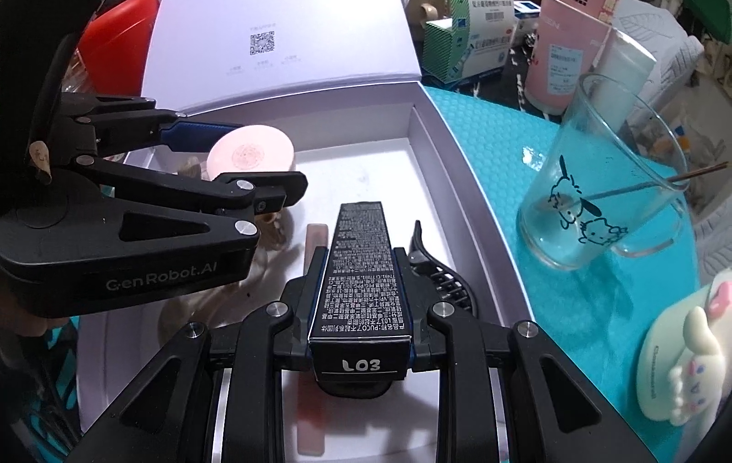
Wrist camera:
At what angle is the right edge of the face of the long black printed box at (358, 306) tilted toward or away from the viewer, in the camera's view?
4 deg toward the viewer

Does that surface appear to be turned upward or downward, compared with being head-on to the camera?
upward

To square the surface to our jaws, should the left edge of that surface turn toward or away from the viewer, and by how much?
turn it 3 deg toward the viewer

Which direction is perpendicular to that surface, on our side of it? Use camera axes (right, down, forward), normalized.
[-0.04, -0.89, -0.46]

